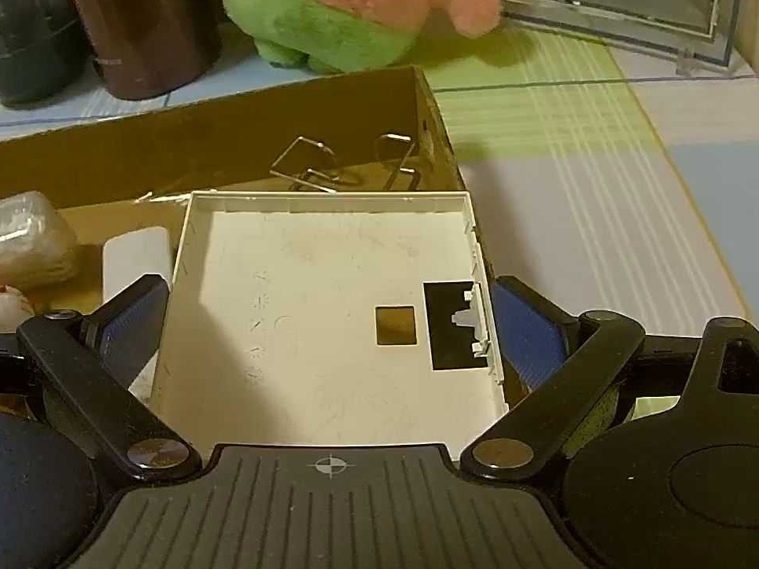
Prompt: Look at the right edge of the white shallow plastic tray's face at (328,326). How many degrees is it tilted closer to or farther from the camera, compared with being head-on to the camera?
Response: 0 degrees

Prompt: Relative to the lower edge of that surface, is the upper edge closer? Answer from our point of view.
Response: Nope

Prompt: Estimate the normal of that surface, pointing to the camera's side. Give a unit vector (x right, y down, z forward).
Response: x=0.06, y=-0.51, z=-0.86

